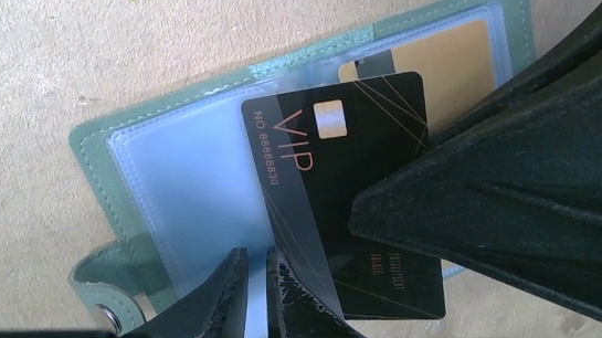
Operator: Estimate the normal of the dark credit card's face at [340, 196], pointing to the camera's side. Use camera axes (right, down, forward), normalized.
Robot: x=-0.16, y=0.32, z=-0.93
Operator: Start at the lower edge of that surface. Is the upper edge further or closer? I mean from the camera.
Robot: closer
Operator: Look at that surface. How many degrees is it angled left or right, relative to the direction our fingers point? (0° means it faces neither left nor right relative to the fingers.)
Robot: 14° left
